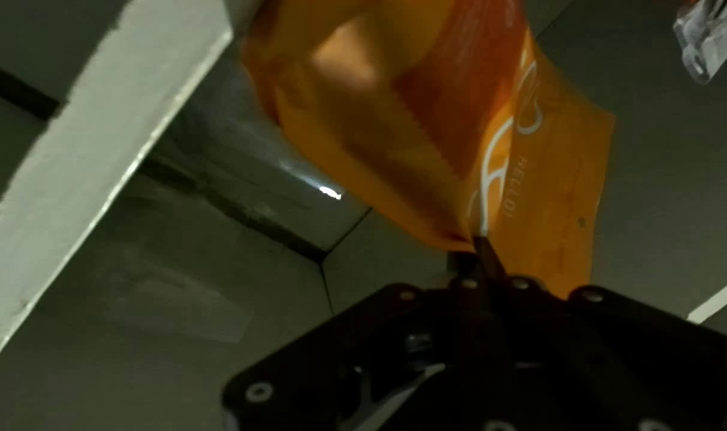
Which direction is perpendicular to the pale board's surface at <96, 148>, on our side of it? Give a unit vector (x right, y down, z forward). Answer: [0.29, 0.61, -0.73]
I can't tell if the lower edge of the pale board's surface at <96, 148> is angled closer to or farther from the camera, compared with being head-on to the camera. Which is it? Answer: farther
